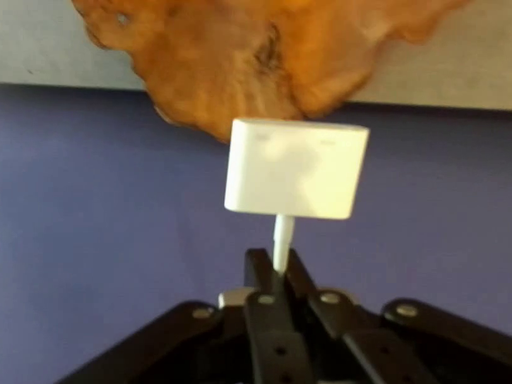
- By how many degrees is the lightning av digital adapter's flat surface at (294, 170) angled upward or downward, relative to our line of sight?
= 14° down
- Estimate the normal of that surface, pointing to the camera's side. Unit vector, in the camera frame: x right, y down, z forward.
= x=0.07, y=0.28, z=-0.96
